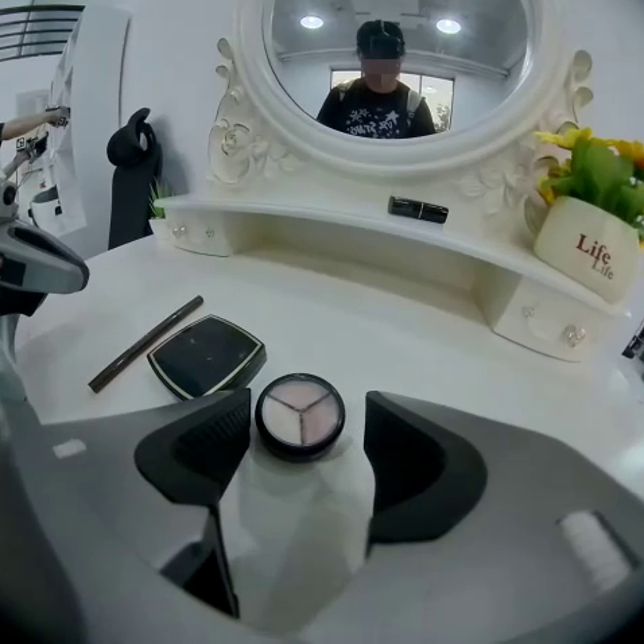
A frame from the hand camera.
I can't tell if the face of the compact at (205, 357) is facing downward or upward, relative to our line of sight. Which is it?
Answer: up
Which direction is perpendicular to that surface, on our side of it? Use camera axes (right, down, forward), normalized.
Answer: (0.10, -0.76, -0.64)
